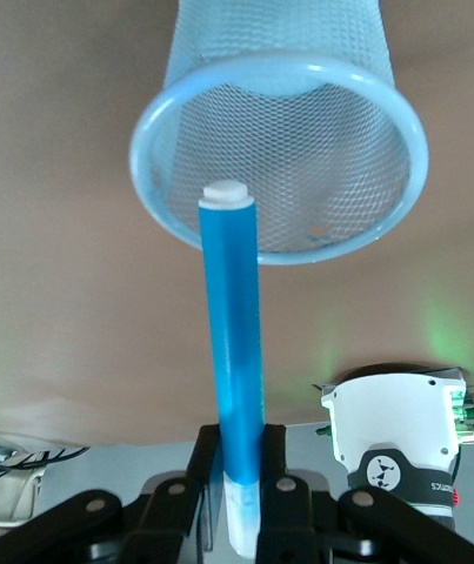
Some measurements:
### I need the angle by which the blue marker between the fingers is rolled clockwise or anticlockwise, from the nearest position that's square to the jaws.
0 deg

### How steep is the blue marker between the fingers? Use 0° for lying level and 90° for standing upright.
36 deg

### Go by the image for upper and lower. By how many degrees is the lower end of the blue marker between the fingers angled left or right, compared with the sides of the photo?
right by 3 deg

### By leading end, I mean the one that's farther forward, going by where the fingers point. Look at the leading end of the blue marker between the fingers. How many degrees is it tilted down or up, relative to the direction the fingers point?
down by 72 deg

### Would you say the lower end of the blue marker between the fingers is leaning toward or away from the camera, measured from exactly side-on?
away

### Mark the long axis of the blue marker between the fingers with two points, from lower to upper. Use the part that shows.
[246, 558] and [226, 181]

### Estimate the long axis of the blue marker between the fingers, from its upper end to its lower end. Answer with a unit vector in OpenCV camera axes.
(0.04, 0.91, 0.41)

